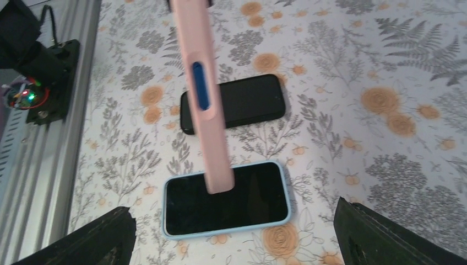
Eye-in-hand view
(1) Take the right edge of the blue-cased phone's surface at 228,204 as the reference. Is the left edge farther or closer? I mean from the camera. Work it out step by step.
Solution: Normal (right, down, forward): (-0.19, -0.47, -0.86)
Result: farther
